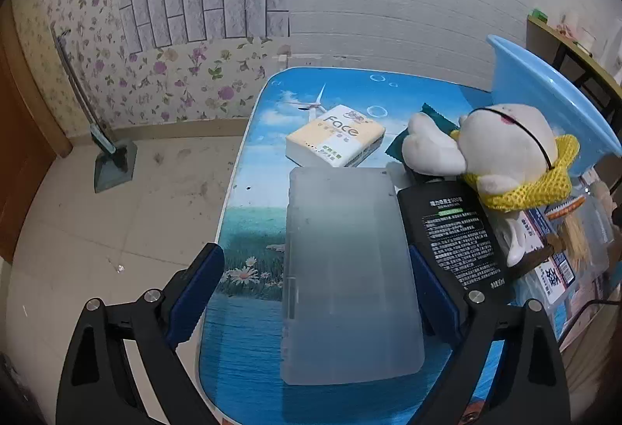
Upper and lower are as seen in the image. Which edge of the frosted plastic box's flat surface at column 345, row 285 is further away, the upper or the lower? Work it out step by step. Normal (right, down, forward): [-0.01, -0.55, -0.84]
Result: the upper edge
